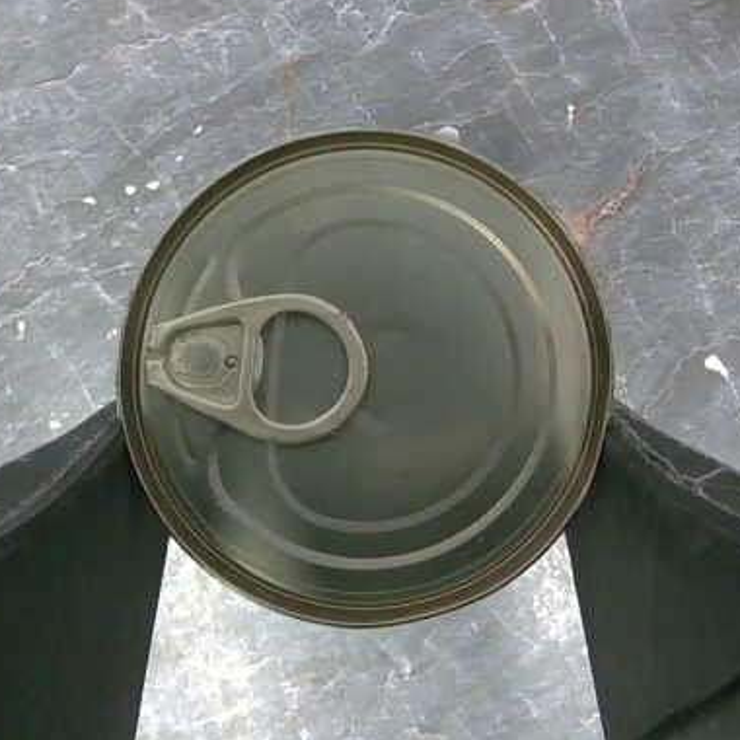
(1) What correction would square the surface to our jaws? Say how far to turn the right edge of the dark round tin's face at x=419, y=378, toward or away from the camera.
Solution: 0°
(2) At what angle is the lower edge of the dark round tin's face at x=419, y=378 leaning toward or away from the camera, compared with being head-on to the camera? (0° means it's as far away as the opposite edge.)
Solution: 3° toward
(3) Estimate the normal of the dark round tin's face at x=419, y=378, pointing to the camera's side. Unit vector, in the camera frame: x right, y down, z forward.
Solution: (-0.01, -0.06, -1.00)
